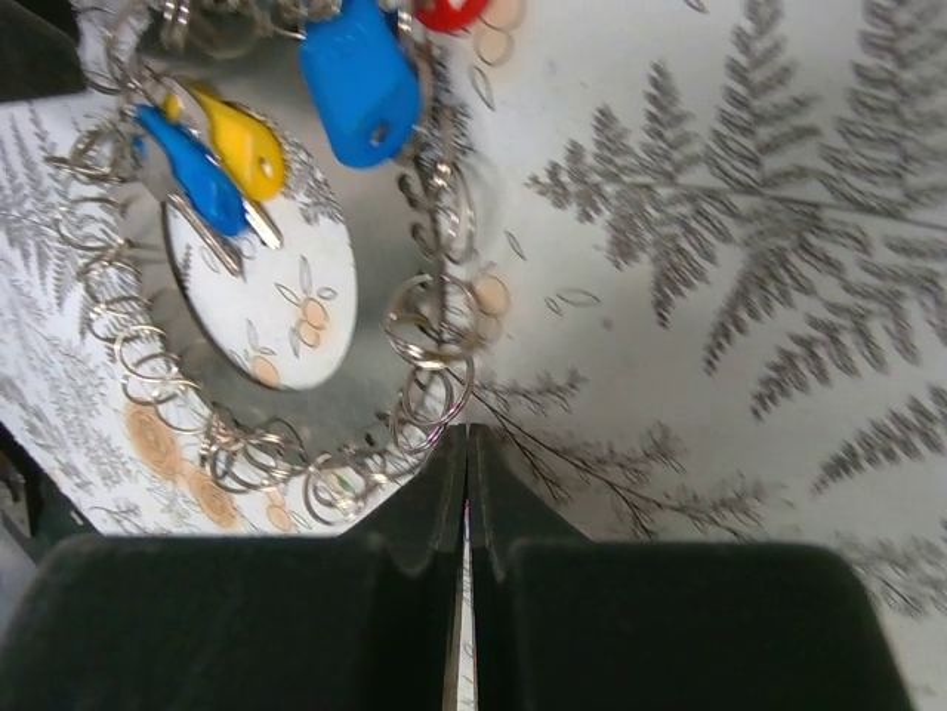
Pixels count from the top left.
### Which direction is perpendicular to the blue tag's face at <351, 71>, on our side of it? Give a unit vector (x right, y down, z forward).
(-0.43, -0.13, -0.89)

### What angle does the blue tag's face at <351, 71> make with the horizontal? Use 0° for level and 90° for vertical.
27°

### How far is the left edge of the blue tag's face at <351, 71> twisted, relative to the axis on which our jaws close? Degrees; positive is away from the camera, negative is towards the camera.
25

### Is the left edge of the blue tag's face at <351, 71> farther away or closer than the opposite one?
Farther away

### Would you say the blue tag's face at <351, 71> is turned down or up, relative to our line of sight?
Up

